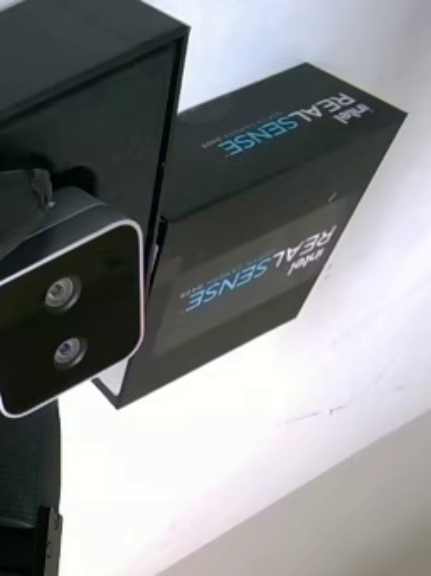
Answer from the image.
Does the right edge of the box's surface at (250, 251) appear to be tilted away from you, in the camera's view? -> yes
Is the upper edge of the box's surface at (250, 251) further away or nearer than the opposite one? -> nearer
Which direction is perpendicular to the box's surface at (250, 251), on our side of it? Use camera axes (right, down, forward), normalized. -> [0.67, 0.62, -0.41]
